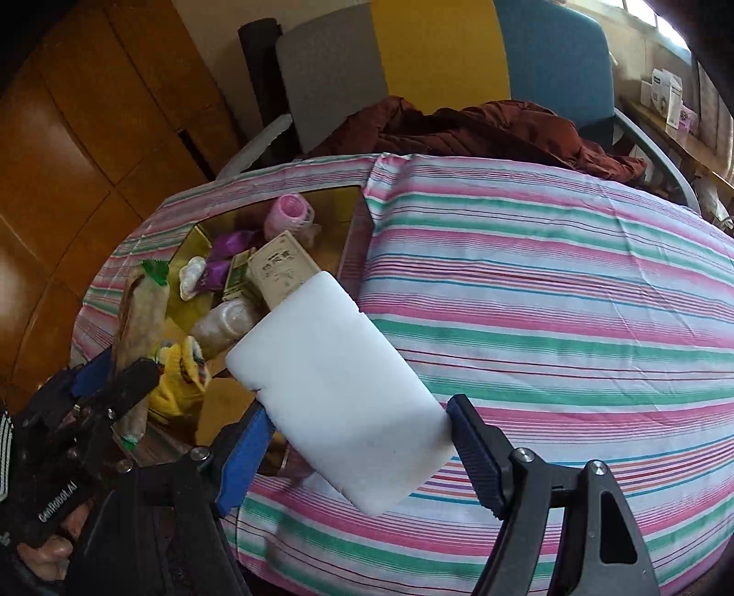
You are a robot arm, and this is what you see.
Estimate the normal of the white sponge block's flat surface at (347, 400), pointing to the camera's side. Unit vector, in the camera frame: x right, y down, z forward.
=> [0.04, -0.17, -0.98]
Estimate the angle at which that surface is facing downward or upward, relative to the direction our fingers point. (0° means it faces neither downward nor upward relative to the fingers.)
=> upward by 20°
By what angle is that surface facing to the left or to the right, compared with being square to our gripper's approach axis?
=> to the right by 1°
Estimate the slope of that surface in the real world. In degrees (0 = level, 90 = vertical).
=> 31°
